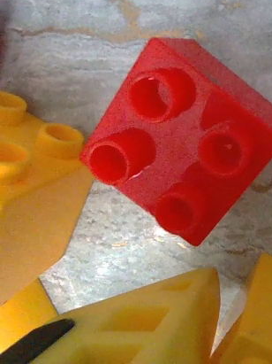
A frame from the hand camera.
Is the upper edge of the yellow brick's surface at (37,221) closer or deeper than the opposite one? Closer
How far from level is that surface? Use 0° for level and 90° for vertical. 89°
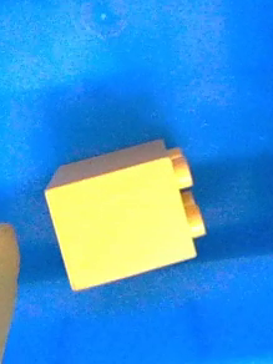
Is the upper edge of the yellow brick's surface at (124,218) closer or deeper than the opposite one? Closer
